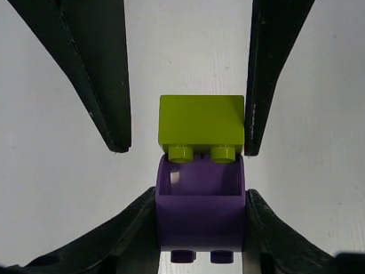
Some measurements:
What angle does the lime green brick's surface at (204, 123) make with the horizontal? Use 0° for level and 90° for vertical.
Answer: 6°
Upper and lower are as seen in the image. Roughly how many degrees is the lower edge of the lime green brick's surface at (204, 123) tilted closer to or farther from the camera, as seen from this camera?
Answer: 19° closer
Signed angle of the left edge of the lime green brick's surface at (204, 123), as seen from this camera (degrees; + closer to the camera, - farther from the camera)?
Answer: -1
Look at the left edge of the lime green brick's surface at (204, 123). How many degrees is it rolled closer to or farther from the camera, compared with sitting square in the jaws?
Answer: 1° closer
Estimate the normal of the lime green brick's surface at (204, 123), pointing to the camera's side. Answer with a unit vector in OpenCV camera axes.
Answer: [-0.07, -0.28, -0.96]
